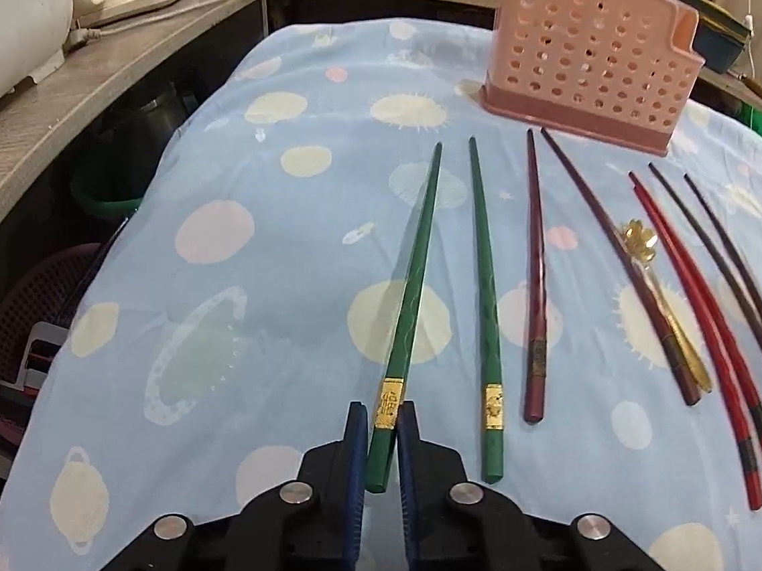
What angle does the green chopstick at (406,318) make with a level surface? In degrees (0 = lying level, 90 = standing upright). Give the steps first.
Ends: upper (438,143); lower (371,493)
Axis, lower to upper (right, down, forward): (0.19, -0.73, 0.65)
Up: (0.04, -0.63, -0.78)
Result: 2°
